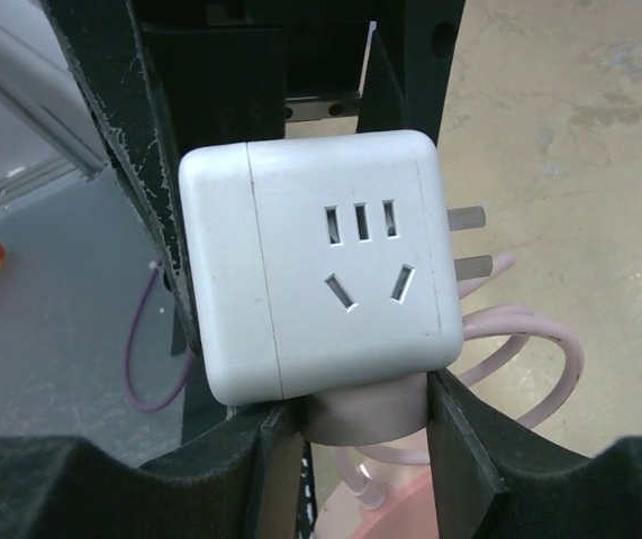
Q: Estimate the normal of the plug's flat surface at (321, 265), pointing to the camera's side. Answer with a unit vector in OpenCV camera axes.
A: x=0.08, y=-0.04, z=-1.00
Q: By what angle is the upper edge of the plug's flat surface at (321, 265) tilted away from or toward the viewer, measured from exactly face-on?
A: Away from the viewer by 3°
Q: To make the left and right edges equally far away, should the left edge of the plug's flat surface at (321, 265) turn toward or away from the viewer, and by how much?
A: Turn it away from the viewer by 5°
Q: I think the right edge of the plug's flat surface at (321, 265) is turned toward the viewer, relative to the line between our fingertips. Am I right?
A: No
